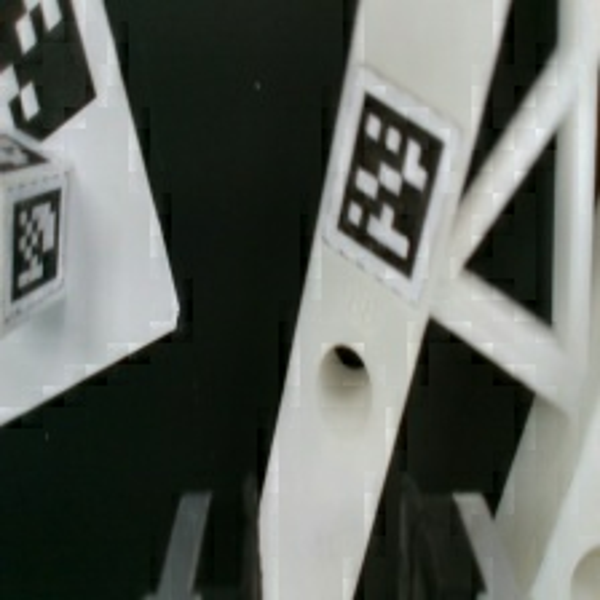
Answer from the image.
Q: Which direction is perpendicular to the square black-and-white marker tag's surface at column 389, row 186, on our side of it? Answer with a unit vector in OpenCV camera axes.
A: x=-0.23, y=0.28, z=-0.93
